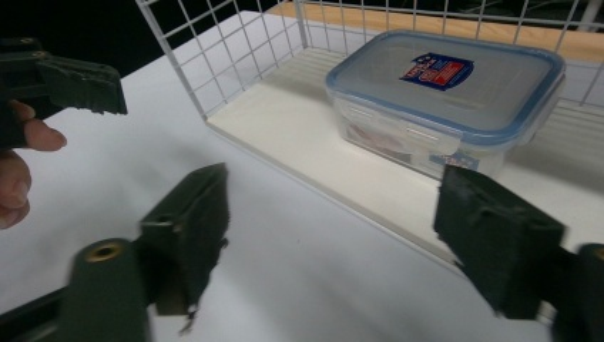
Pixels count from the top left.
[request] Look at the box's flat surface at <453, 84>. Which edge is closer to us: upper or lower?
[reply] The lower edge.
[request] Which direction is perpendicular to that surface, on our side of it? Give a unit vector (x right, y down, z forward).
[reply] [-0.21, -0.67, -0.71]
